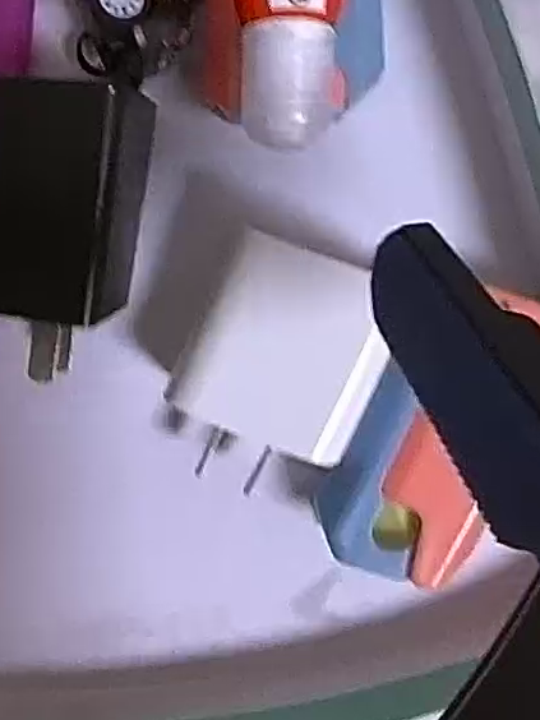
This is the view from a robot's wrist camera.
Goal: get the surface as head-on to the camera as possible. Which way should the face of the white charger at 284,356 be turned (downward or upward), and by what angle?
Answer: turn it upward by 10°
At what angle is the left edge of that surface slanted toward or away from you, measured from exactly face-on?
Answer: toward me by 1°
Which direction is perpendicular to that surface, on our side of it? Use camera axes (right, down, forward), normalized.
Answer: (-0.01, 0.17, -0.99)
